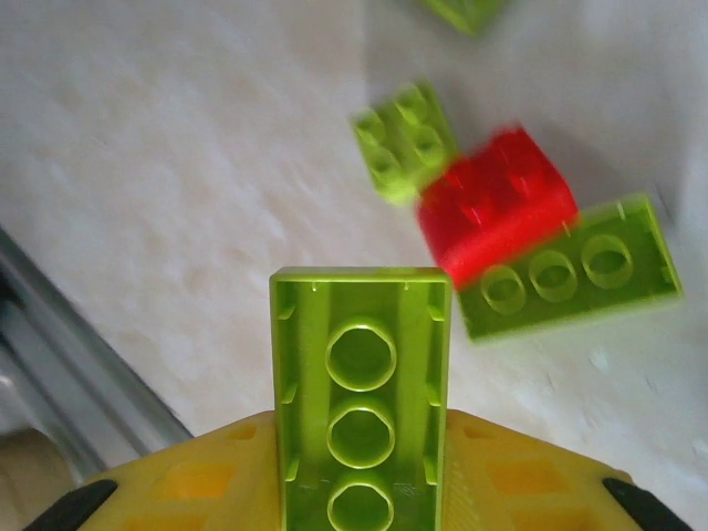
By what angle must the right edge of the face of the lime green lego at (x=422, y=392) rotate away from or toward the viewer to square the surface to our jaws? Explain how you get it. Normal (right, down, forward): x=-0.08, y=0.06, z=-0.99
Line between the fingertips: x=1.00, y=0.00, z=0.00
Result: turn it 5° away from the viewer
